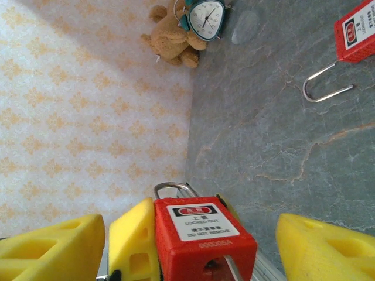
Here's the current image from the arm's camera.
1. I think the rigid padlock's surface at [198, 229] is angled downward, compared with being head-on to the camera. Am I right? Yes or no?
no
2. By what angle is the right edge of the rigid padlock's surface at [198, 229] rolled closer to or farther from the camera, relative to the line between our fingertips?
5 deg farther from the camera
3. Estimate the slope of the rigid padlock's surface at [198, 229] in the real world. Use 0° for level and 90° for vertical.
87 deg
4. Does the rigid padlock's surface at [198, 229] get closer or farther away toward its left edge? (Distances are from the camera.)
closer
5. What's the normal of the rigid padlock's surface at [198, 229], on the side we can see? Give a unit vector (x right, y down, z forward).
x=0.08, y=-0.98, z=-0.21
